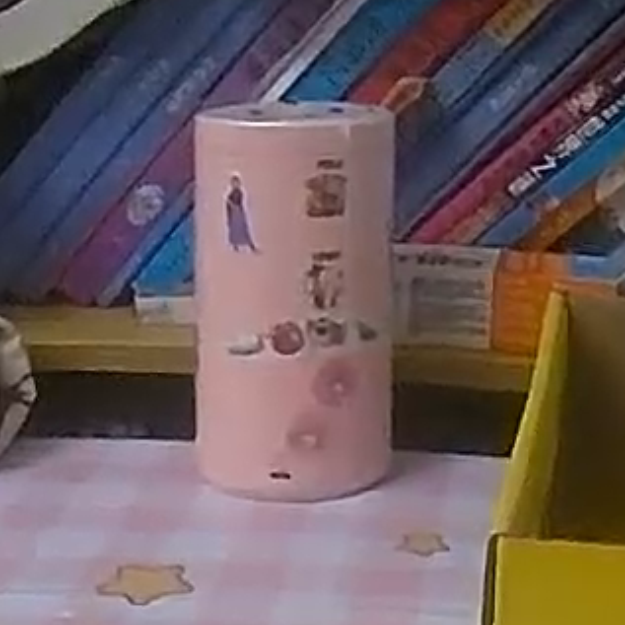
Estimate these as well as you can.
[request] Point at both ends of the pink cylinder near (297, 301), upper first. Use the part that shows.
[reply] (306, 104) and (291, 499)
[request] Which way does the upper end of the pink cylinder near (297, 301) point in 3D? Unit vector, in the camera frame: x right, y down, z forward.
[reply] (0.03, -0.97, -0.24)
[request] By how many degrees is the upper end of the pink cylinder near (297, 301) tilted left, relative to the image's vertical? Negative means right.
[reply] -2
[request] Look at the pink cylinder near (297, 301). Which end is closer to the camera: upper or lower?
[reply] The upper end.
